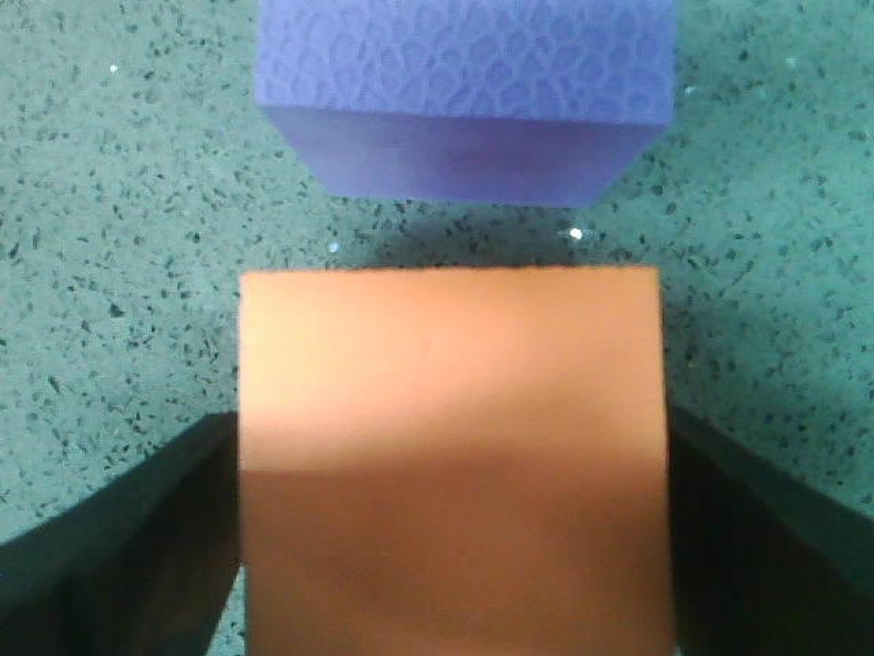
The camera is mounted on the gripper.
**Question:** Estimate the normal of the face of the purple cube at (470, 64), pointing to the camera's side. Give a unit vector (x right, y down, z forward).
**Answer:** x=-0.04, y=-0.01, z=-1.00

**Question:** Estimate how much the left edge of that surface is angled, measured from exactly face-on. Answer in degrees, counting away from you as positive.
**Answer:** 0

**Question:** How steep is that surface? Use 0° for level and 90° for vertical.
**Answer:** 1°

